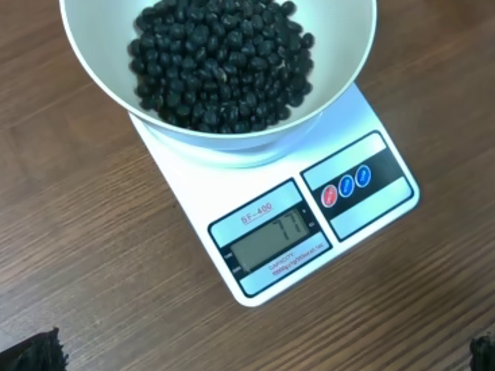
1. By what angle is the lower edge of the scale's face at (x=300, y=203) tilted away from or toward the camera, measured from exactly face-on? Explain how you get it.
Normal (right, down, forward): x=0.11, y=-0.16, z=-0.98
Result: 7 degrees toward
